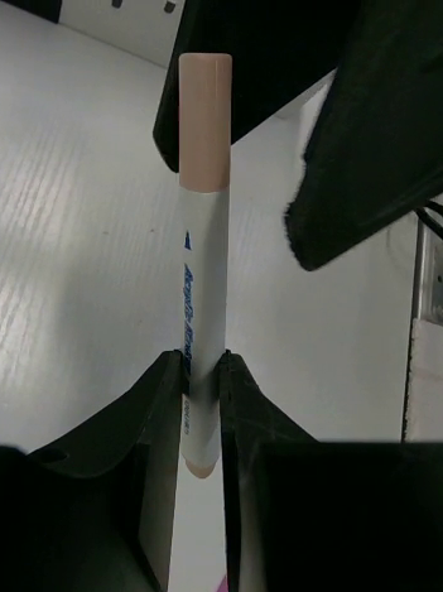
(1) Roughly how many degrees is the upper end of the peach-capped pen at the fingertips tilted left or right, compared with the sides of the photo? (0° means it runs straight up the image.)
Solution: right by 1 deg
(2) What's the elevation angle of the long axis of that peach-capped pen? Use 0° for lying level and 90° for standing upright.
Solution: 32 deg
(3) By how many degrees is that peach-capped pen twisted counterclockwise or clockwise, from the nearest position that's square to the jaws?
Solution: clockwise by 3 deg
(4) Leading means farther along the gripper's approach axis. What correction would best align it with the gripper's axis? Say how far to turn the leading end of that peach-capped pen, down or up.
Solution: turn it down by 63 deg
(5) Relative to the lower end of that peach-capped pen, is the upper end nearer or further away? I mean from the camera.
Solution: nearer
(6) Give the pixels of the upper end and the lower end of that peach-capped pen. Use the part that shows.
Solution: (208, 53) and (199, 477)
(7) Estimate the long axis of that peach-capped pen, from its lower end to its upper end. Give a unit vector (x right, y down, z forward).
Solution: (0.03, -0.93, -0.37)
